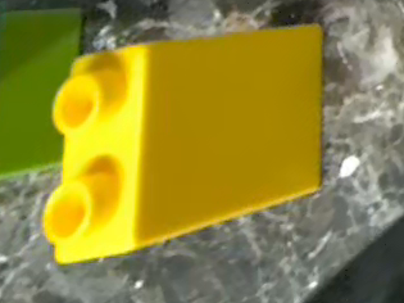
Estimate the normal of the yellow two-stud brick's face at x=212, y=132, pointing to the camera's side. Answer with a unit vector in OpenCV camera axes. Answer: (0.67, -0.03, -0.74)
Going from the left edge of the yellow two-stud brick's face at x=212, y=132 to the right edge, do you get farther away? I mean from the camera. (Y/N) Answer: Y
